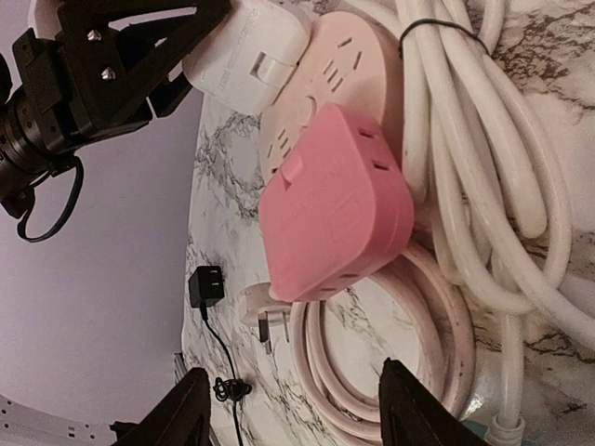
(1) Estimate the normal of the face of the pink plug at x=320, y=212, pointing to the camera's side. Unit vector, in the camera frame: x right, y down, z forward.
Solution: [-0.84, -0.06, -0.54]
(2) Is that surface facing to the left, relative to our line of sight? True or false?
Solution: true
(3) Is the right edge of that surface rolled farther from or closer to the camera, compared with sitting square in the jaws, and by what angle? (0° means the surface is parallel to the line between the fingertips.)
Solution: closer by 58°
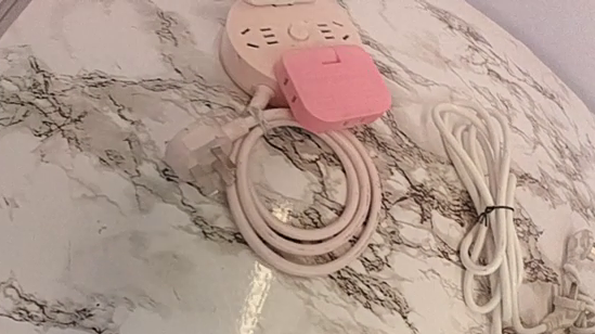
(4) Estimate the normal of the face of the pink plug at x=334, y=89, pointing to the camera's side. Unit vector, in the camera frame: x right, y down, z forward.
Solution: [0.32, -0.36, -0.88]
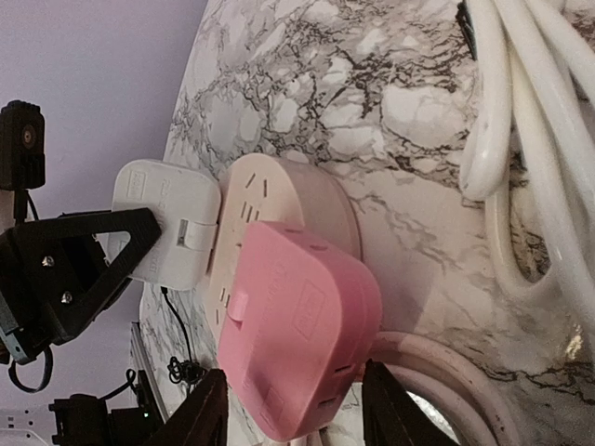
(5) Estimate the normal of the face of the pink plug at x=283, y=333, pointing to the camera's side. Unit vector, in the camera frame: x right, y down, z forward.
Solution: [-0.76, -0.10, -0.64]
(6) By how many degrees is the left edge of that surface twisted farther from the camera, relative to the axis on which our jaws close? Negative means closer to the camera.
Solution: 51
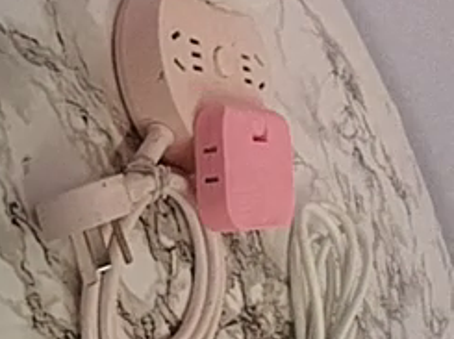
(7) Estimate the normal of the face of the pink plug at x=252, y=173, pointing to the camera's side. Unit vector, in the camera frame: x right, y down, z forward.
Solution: [0.83, -0.08, -0.55]
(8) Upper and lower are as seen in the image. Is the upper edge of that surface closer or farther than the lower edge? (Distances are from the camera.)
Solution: farther
